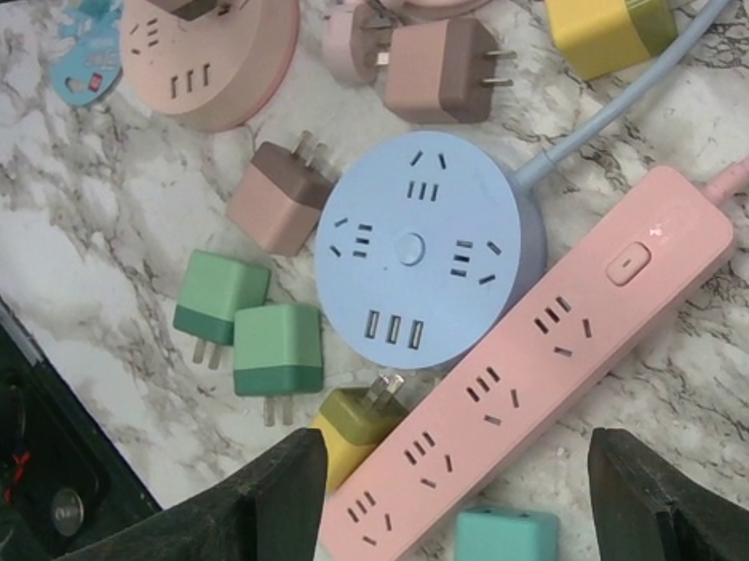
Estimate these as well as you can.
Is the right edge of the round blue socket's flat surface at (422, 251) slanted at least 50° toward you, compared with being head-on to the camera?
No.
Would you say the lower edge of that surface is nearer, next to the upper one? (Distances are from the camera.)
Yes.
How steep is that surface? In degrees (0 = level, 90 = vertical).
0°.
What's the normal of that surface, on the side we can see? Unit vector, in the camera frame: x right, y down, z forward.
x=-0.56, y=-0.13, z=-0.82
